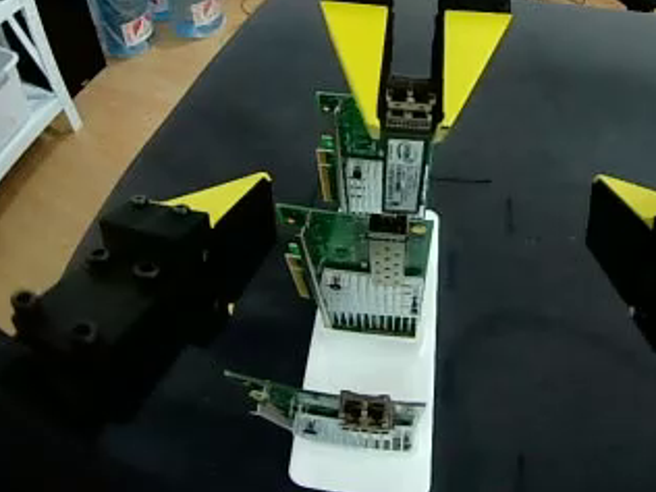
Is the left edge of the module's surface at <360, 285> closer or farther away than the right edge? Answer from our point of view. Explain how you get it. Normal (right, down, forward): x=-0.18, y=0.83, z=-0.53
Result: farther away
